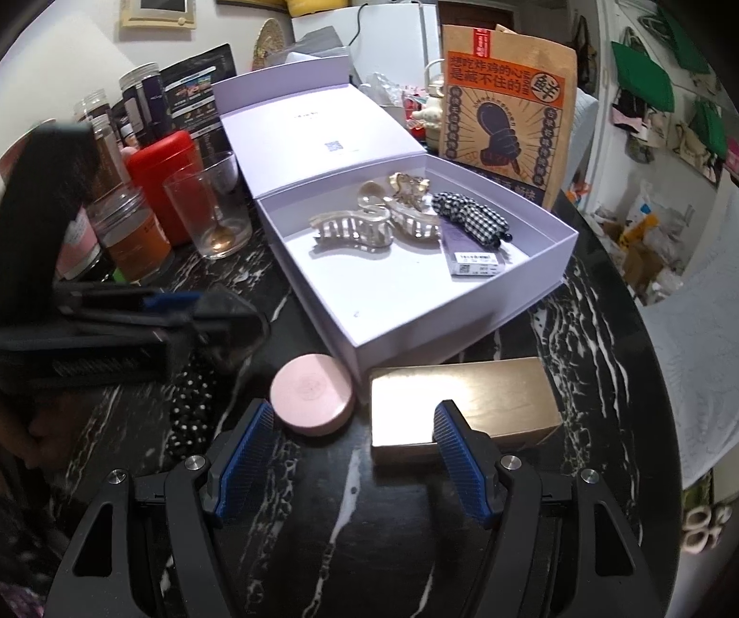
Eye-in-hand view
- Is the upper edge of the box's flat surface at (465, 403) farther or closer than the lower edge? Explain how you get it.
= Normal (right, down, forward): x=-0.06, y=-0.70, z=-0.71
Result: Farther.
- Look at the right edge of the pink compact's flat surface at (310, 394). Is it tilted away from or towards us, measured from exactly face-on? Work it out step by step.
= Normal (right, down, forward): x=-0.08, y=-0.67, z=-0.74
Result: Towards us.
